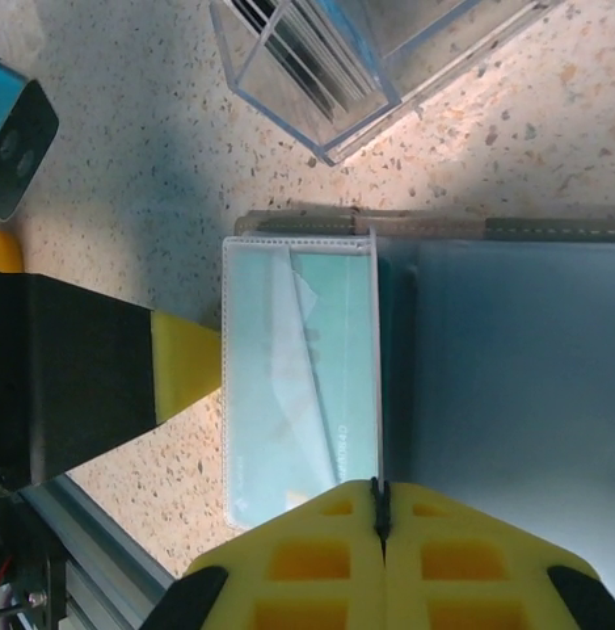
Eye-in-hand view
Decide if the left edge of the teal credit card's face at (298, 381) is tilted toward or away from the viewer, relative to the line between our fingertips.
Away from the viewer.
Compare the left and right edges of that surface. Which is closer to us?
The right edge.
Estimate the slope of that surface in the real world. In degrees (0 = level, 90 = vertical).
5 degrees.
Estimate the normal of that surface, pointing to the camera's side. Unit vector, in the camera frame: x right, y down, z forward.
[-0.68, 0.04, -0.73]
